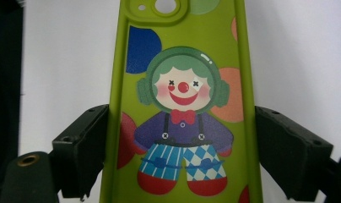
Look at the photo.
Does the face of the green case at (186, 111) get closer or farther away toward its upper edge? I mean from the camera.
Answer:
Farther away
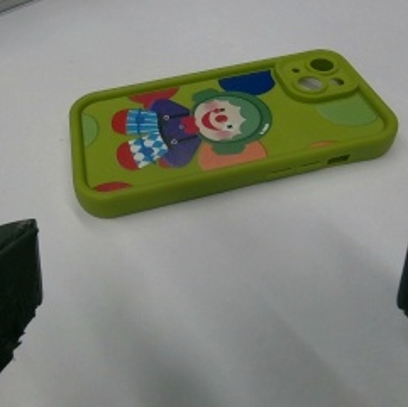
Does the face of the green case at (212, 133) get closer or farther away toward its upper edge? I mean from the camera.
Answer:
Farther away
